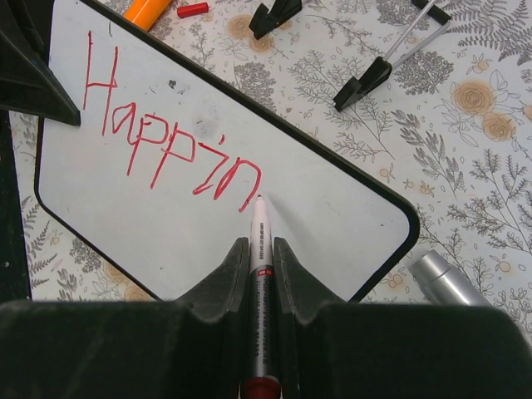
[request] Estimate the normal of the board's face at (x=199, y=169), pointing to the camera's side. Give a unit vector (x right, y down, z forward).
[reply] x=-0.37, y=0.33, z=-0.87
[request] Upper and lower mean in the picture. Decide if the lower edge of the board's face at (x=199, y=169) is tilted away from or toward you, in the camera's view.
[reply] away from me
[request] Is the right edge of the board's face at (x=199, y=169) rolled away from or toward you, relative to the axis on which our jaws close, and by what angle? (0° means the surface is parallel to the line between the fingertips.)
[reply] 22 degrees toward me
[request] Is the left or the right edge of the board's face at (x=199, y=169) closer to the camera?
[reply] the right edge
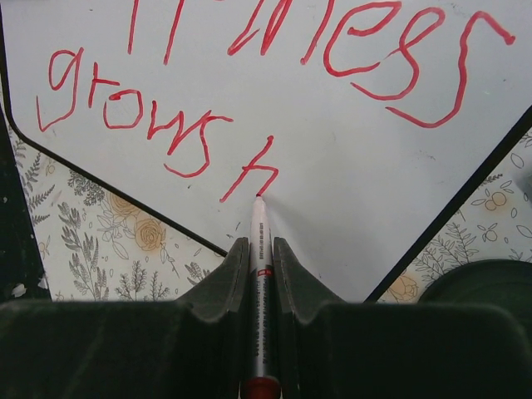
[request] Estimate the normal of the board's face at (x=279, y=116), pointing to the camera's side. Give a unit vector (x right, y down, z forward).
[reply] x=-0.33, y=0.43, z=-0.84
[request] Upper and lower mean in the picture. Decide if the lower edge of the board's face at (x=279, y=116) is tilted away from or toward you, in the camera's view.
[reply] away from me
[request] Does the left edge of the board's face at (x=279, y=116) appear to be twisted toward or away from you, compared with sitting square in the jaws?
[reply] away from me
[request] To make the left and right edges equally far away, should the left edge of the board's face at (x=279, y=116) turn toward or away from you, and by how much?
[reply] turn it 18 degrees toward me
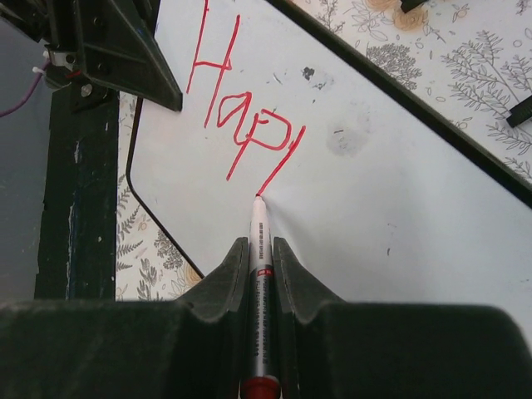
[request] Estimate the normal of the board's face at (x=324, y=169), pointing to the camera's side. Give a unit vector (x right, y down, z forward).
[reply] x=-0.63, y=0.30, z=-0.72
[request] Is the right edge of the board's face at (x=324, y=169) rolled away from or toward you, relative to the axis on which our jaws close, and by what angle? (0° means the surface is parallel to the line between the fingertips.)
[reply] 39 degrees toward me
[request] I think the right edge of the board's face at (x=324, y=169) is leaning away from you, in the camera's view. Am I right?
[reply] no
